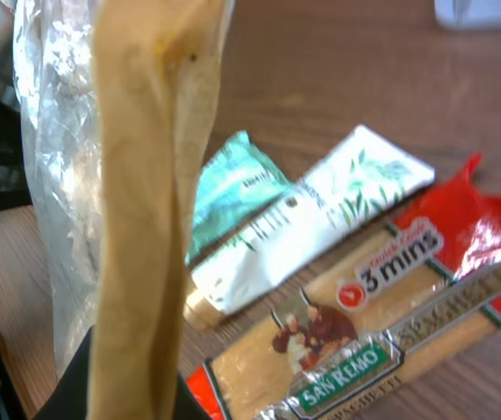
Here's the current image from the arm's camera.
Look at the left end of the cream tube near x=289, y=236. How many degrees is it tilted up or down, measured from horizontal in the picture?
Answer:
Down by 38 degrees.
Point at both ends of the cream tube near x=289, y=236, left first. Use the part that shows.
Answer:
x=191, y=312 and x=405, y=145
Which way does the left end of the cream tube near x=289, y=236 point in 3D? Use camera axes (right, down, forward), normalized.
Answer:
[-0.76, 0.66, 0.02]
